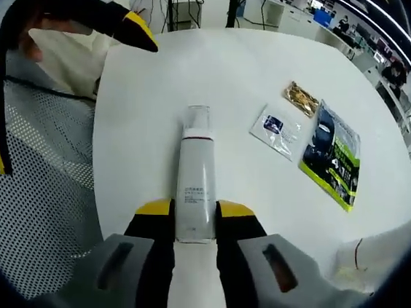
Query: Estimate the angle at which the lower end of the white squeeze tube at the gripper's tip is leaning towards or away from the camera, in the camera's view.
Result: 28° towards the camera.
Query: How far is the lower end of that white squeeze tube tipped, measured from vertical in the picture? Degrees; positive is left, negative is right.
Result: 3
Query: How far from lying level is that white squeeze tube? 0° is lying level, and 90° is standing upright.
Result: 5°.
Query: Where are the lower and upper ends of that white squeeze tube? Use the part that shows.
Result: (194, 242) and (200, 105)
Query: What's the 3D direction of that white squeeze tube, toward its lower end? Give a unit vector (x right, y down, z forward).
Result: [-0.01, 0.86, -0.51]
